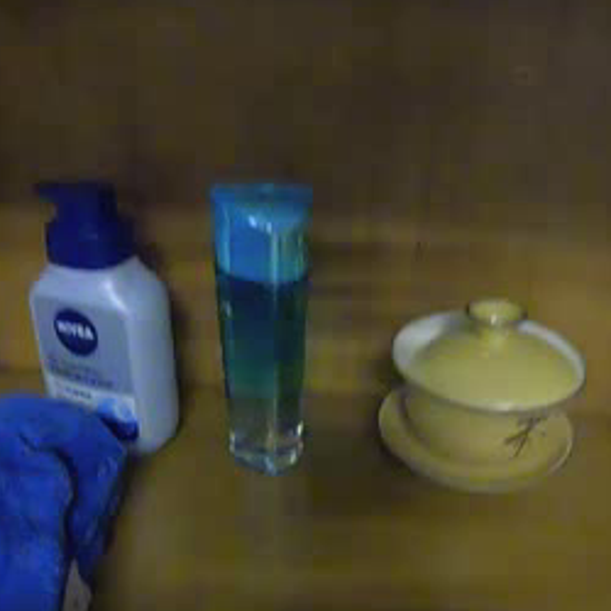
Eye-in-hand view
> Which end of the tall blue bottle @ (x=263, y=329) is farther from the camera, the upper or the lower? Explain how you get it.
Ends: upper (x=257, y=183); lower (x=272, y=475)
Axis, lower to upper (right, down, forward): [-0.01, -0.91, -0.41]
Result: the lower end
